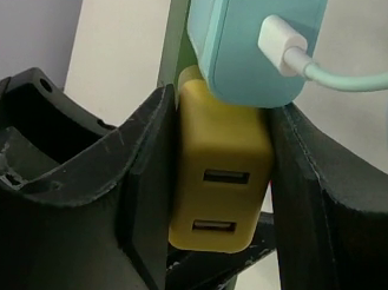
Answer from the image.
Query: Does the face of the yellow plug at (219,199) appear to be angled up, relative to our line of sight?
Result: No
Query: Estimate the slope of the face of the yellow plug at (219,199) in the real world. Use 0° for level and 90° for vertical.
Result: 54°
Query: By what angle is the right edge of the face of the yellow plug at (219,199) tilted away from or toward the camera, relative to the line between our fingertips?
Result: 3° away
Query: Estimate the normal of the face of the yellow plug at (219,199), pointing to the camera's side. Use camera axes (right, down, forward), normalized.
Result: x=-0.01, y=0.56, z=-0.83
